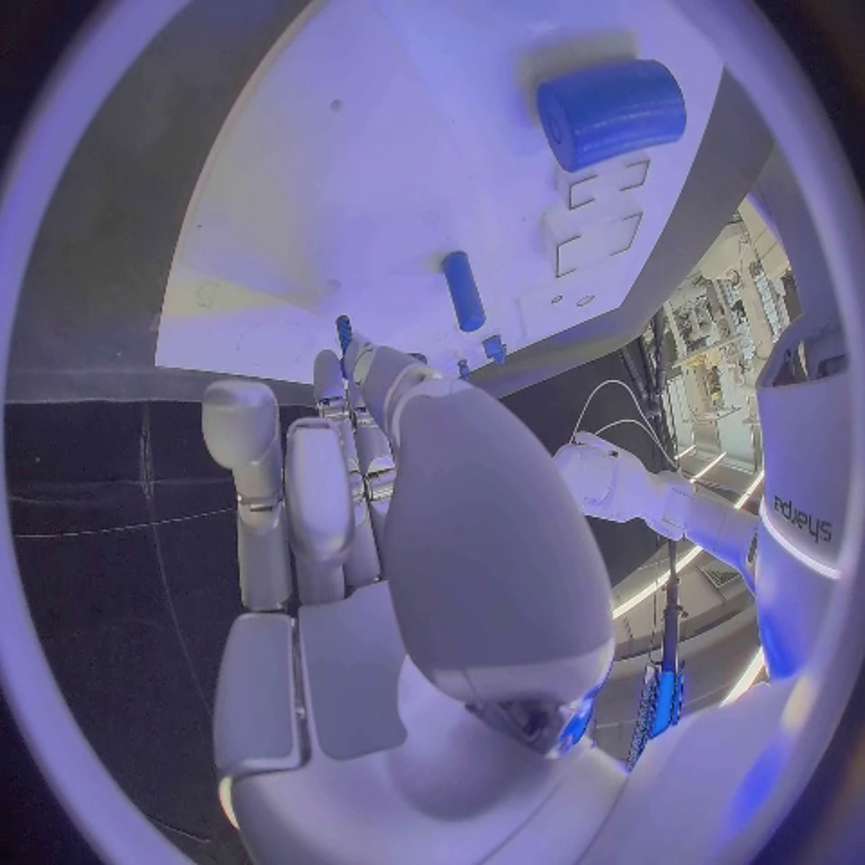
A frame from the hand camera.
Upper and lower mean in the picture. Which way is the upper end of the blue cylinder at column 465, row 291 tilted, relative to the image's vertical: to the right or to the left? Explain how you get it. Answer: Ends: upper column 451, row 253; lower column 477, row 329
Result: to the left
